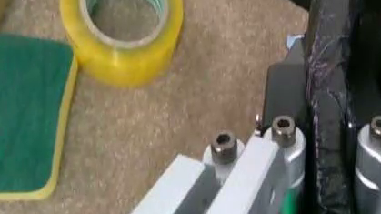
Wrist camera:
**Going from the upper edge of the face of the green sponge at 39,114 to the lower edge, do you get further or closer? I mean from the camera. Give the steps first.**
Normal (right, down, forward): (0.17, -0.36, -0.92)
Result: closer

